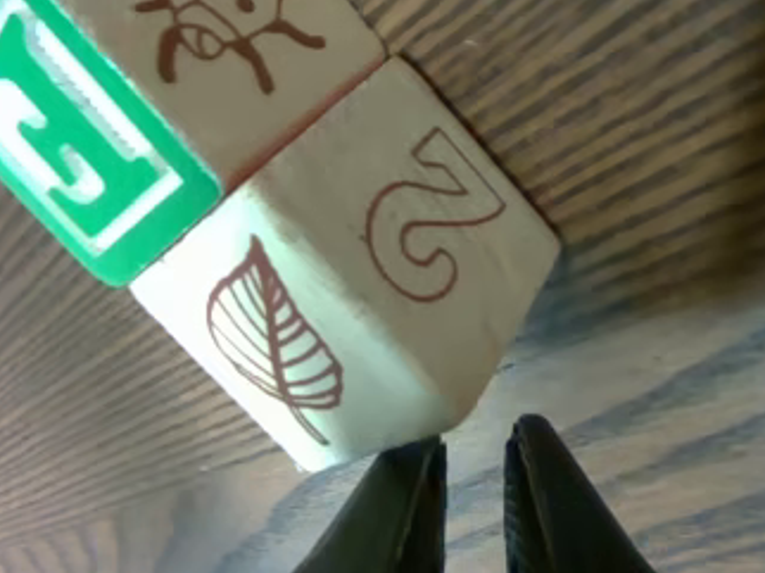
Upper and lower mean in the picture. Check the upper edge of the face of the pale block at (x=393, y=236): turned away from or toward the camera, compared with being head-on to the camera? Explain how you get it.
Normal (right, down, forward): [0.52, -0.27, -0.81]
Result: Away

